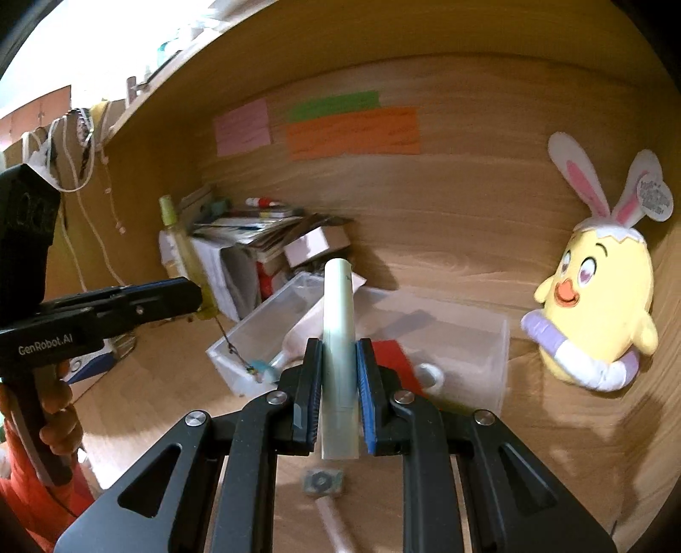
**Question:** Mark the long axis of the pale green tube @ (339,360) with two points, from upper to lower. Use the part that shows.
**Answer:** (338,258) and (341,460)

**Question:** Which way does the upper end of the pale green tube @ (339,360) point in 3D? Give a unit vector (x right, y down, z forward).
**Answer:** x=-0.02, y=-0.77, z=0.63

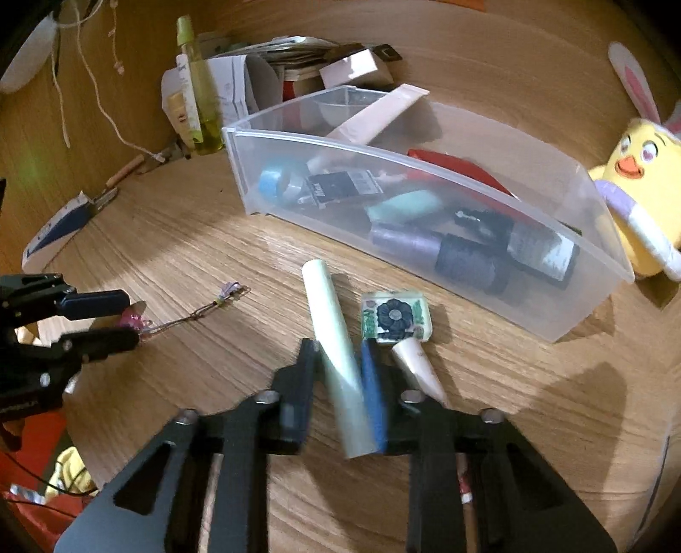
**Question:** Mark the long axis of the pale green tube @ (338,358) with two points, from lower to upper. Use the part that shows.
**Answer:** (364,454) and (313,259)

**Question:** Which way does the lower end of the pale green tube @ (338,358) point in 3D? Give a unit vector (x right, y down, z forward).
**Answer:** x=0.24, y=0.73, z=-0.64

